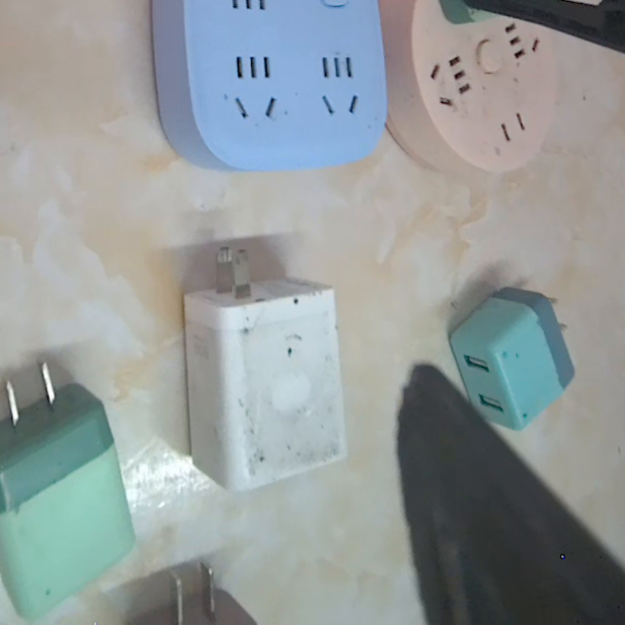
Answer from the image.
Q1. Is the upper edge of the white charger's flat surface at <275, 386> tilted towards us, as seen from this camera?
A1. Yes.

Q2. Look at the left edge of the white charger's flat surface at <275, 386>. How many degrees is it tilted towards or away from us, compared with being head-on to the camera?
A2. Towards by 37 degrees.

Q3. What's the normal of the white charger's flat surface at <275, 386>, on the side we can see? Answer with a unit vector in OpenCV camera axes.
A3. x=0.62, y=0.14, z=-0.77

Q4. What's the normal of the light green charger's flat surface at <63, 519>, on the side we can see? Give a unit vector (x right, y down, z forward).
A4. x=0.65, y=0.17, z=-0.74

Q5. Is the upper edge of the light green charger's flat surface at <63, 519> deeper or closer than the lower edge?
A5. Closer.

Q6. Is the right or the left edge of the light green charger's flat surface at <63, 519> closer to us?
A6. Left.

